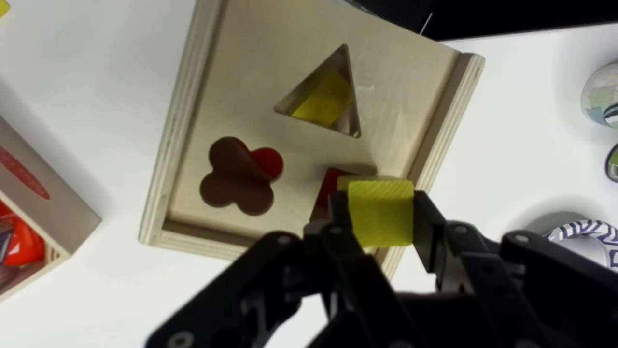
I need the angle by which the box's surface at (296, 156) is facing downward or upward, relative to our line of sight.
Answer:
15 degrees downward
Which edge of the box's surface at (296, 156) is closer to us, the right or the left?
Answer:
the left edge
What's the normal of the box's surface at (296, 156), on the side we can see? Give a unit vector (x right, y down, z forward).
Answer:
(0.19, 0.30, -0.93)
